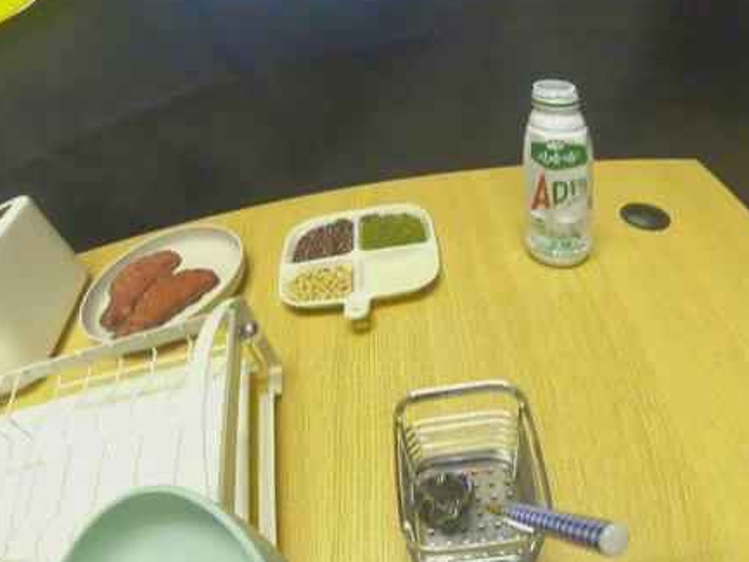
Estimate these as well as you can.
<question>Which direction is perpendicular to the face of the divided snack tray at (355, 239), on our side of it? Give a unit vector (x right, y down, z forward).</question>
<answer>x=-0.20, y=-0.75, z=-0.63</answer>
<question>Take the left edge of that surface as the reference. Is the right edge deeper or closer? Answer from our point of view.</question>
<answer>closer</answer>
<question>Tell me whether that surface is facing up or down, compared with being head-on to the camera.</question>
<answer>up</answer>
